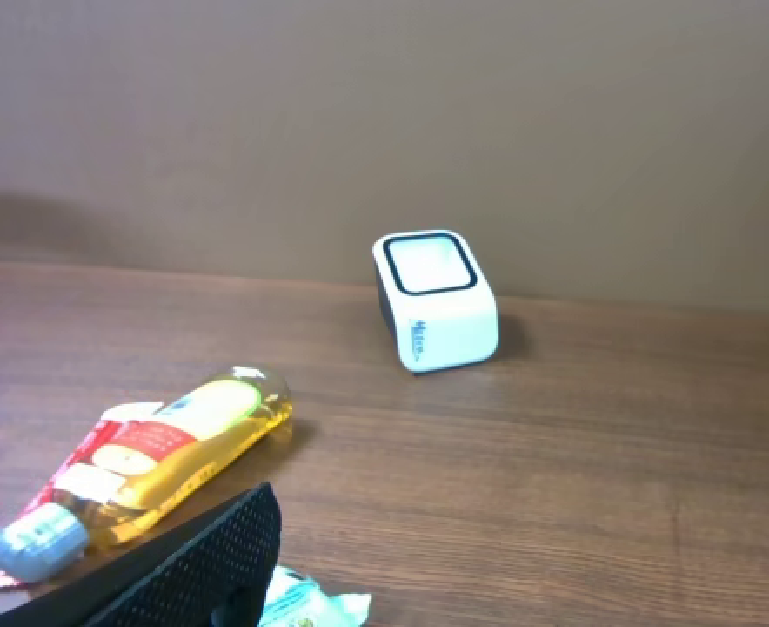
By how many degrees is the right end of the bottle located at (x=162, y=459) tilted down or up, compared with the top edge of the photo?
Up by 35 deg.
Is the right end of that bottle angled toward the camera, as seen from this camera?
No.
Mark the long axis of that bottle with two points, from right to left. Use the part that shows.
(x=279, y=376) and (x=1, y=569)
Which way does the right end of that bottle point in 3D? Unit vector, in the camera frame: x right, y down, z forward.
[0.59, -0.44, 0.68]
